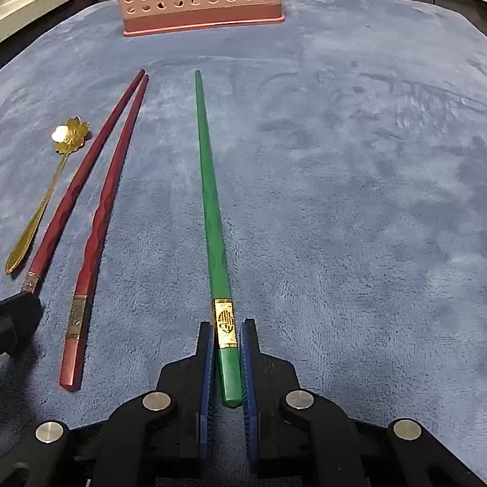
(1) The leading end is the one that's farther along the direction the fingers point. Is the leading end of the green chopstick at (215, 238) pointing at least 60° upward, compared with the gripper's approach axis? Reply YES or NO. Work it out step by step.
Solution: Ends: upper (197, 69); lower (235, 407)
Axis, lower to upper (right, down, forward): x=-0.14, y=-0.77, z=0.62
Fingers: x=-0.04, y=-0.24, z=0.97
Result: NO
